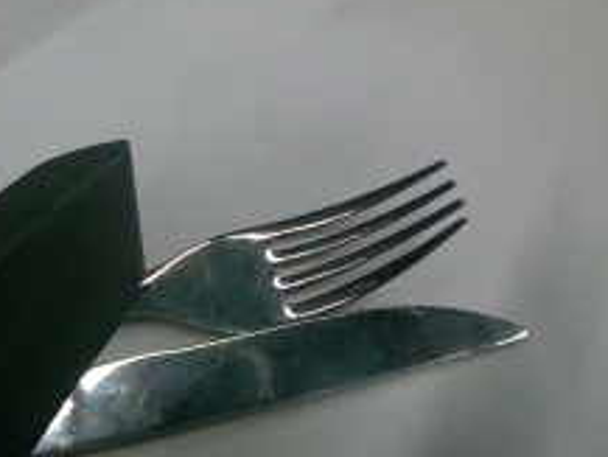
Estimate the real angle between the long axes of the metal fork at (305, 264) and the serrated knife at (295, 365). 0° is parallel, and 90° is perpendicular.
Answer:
8 degrees
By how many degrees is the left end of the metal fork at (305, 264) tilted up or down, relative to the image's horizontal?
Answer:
16 degrees down
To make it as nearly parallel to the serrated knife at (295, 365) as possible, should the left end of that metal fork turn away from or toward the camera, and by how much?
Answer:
turn it 4 degrees away from the camera
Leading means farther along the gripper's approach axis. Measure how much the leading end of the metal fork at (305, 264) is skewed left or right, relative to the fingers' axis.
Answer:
66 degrees right
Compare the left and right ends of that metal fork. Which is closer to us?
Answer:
left
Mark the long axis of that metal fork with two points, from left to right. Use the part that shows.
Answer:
(127, 316) and (467, 217)
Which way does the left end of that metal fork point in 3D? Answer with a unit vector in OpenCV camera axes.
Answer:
x=-0.95, y=0.25, z=-0.21
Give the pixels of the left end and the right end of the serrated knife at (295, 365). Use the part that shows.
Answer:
(34, 420) and (520, 315)
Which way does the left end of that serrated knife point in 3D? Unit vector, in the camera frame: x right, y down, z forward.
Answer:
x=-0.98, y=0.14, z=-0.14
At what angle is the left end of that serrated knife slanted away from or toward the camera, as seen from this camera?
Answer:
6 degrees toward
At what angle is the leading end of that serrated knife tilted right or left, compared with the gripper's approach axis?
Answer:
73 degrees right
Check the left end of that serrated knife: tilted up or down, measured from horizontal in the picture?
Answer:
down
